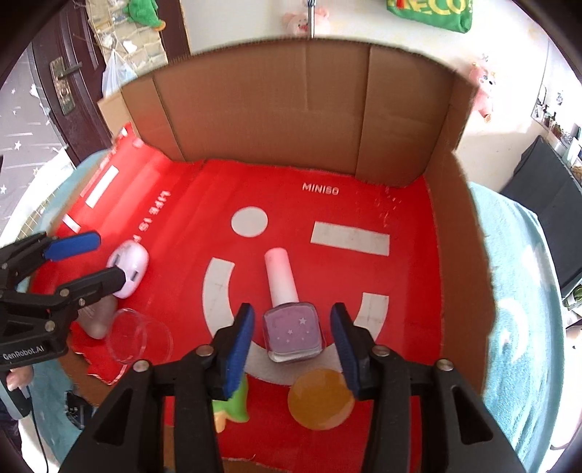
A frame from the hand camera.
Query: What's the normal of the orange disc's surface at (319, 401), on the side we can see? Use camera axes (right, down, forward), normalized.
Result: (-0.08, -0.55, -0.83)
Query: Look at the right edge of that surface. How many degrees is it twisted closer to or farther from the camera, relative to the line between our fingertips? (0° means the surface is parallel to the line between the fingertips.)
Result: Closer to the camera by 4 deg.
